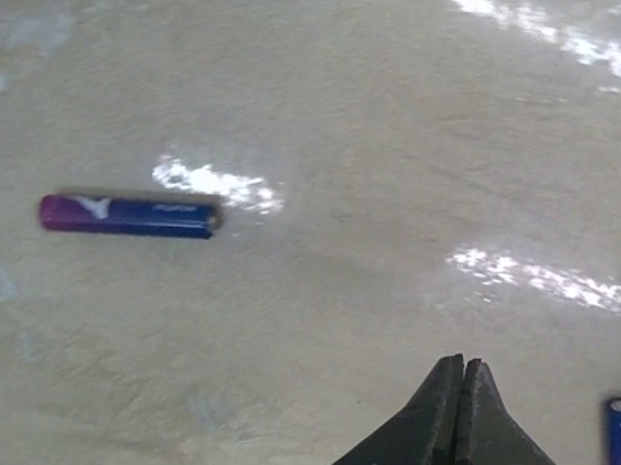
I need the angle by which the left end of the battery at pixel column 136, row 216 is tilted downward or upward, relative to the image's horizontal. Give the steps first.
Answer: Ends: left column 38, row 211; right column 221, row 220
Result: Upward by 3 deg
